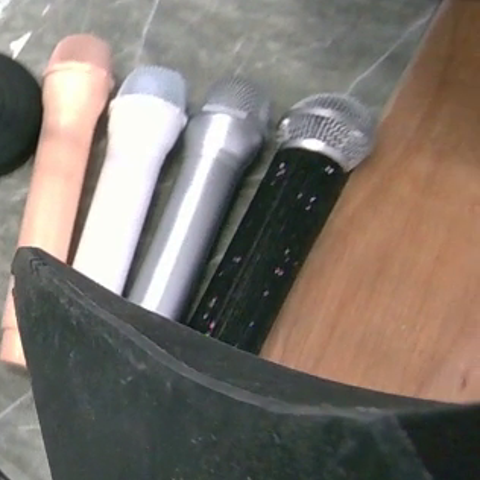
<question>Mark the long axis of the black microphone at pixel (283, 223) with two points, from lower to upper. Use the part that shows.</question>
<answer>(223, 342) and (346, 95)</answer>
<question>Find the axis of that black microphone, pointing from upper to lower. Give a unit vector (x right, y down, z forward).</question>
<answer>x=-0.39, y=0.85, z=-0.35</answer>
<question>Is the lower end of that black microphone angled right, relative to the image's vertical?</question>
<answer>no</answer>
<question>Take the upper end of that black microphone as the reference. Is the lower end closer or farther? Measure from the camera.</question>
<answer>closer</answer>
